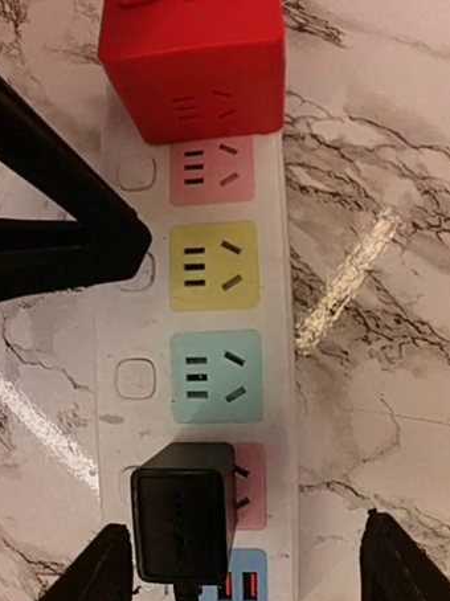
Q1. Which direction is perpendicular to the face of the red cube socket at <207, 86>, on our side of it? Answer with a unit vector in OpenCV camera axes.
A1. [0.06, 0.99, -0.16]

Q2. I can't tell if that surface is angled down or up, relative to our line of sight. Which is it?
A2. down

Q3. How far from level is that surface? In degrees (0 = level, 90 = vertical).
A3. 90 deg

